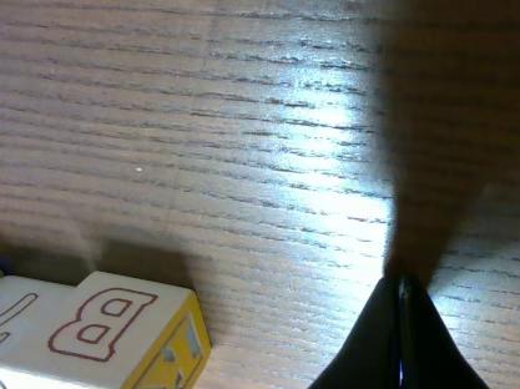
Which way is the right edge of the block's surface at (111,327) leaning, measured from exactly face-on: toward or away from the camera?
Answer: toward the camera
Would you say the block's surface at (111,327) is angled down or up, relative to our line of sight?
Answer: up
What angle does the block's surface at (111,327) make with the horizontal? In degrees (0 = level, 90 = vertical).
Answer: 87°
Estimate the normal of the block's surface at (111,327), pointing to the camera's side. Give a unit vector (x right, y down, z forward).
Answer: x=-0.17, y=-0.78, z=-0.61
